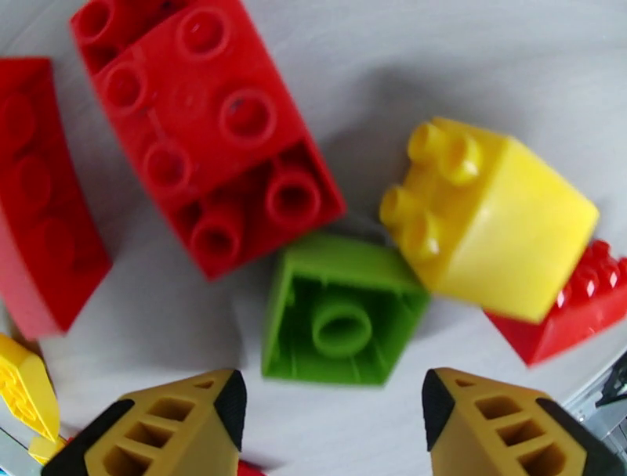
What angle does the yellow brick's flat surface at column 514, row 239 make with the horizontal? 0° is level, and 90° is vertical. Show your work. Normal (right, down, forward): (0.09, 0.43, -0.90)
Up: (0.12, 0.41, -0.90)
Result: 2 degrees
